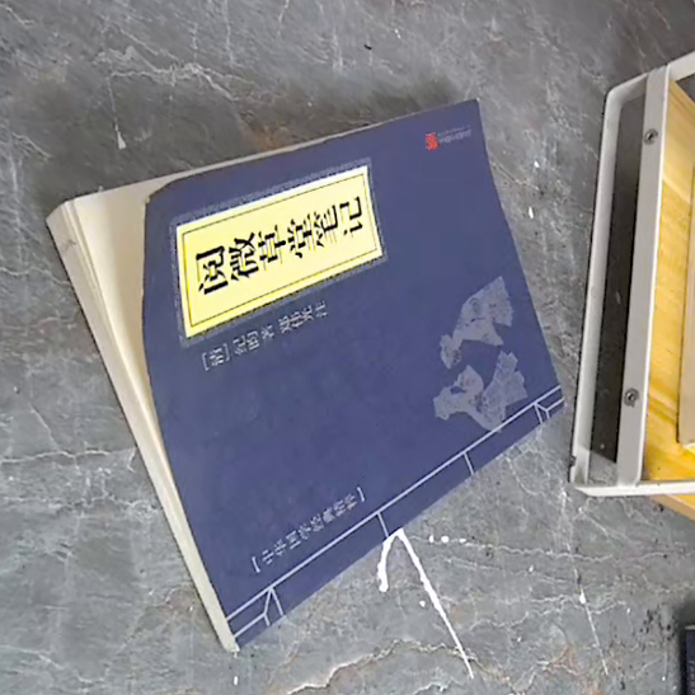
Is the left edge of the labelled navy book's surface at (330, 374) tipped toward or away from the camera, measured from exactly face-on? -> toward the camera
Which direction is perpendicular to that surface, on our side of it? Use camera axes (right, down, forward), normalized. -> x=0.67, y=-0.09, z=-0.73
